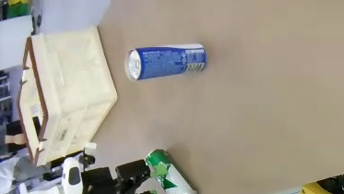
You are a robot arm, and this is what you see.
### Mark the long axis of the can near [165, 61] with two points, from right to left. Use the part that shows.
[205, 55] and [124, 69]

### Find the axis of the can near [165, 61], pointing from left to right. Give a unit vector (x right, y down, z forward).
(0.85, -0.19, 0.49)

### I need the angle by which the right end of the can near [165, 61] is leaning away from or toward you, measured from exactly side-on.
Away from me by 30 deg

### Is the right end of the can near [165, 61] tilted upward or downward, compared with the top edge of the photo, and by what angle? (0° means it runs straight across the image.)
Upward by 10 deg

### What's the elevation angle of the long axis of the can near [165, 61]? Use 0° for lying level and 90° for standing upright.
85 deg

